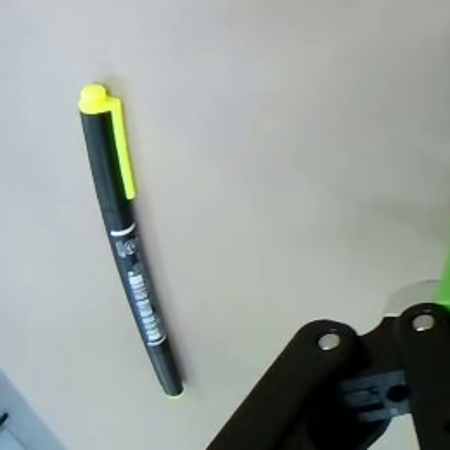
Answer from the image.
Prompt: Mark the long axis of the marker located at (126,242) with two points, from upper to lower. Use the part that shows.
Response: (96,84) and (174,396)

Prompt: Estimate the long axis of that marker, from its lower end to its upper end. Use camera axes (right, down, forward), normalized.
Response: (-0.10, -0.82, -0.57)

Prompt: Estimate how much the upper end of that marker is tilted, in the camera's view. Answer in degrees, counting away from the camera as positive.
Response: -37

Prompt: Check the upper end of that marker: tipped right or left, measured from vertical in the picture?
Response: Left

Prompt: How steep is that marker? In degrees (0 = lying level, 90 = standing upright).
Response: 0°

